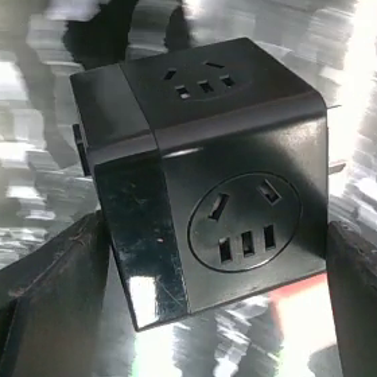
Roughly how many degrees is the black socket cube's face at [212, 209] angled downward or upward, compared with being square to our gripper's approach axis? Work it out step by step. Normal (right, down, forward): x=0.26, y=0.48, z=-0.84
Fingers: x=0.05, y=-0.79, z=0.61
Result: Up by 23°.
